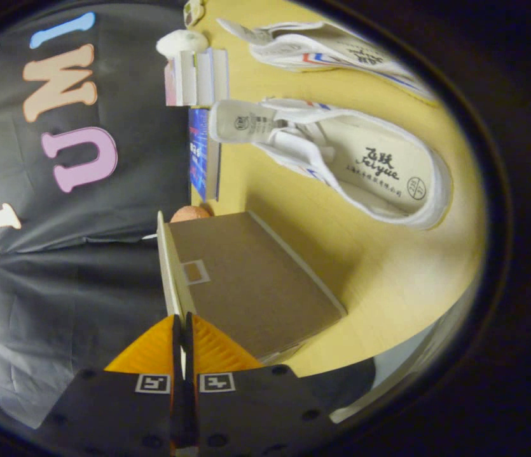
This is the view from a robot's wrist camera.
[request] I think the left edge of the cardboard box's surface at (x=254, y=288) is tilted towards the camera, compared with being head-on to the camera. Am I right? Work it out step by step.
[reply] Normal (right, down, forward): (0.20, -0.84, -0.51)
Result: Yes.
